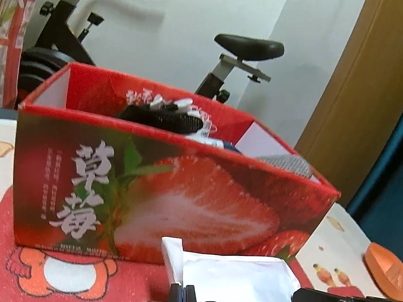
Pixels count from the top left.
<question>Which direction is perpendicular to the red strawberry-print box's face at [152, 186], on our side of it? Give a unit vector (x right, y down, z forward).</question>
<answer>(0.26, 0.42, -0.87)</answer>
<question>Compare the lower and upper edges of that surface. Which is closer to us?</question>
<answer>upper</answer>
